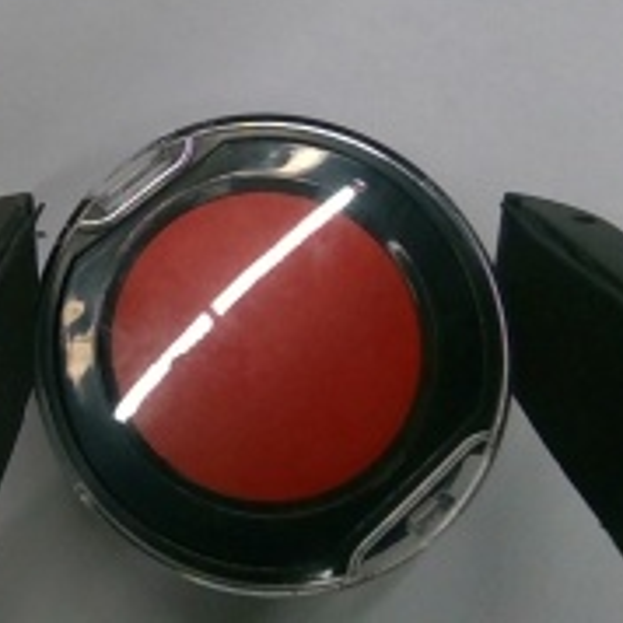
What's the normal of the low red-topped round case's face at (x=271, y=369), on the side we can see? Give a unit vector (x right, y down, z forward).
x=0.16, y=-0.20, z=-0.97
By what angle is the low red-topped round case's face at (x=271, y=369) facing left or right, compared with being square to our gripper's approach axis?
0°
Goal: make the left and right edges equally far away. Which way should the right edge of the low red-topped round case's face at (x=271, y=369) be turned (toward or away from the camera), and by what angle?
turn it 7° toward the camera
